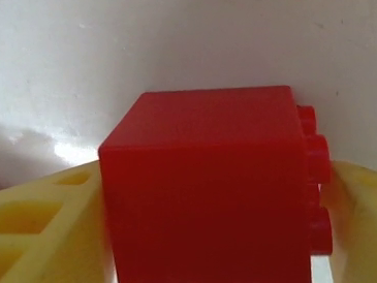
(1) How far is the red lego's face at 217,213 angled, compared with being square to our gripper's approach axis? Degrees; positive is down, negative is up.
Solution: -18
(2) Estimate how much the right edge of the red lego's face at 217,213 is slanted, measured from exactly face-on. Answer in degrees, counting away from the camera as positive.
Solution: -4
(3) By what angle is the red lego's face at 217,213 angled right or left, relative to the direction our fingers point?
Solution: Left by 3°.
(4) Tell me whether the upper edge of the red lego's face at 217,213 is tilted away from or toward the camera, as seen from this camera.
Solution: Toward the camera.
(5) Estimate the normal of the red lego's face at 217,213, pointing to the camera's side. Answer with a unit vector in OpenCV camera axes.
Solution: x=-0.13, y=0.40, z=-0.91
